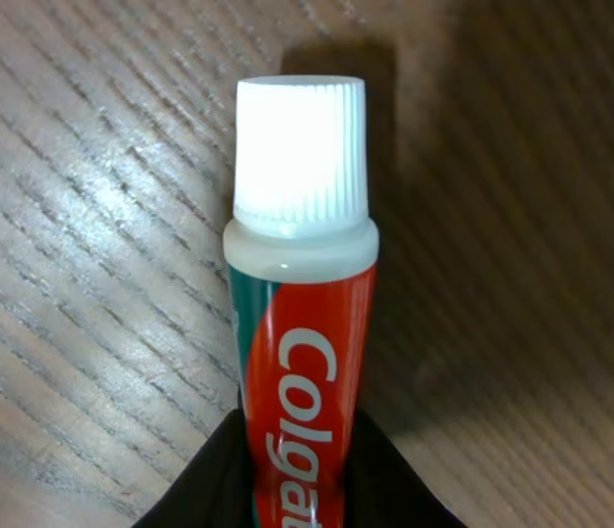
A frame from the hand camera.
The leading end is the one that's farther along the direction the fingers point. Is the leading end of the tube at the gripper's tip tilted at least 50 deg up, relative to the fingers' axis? yes
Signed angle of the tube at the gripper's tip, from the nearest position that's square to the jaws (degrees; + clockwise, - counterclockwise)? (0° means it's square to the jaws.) 0
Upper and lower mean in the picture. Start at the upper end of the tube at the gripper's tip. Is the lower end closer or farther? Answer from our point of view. farther
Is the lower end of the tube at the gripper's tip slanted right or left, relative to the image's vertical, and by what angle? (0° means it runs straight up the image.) 1 deg left
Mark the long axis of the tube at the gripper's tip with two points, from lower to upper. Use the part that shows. x=296, y=527 and x=300, y=76
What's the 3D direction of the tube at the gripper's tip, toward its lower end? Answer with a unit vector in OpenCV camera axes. [-0.01, 0.99, 0.16]
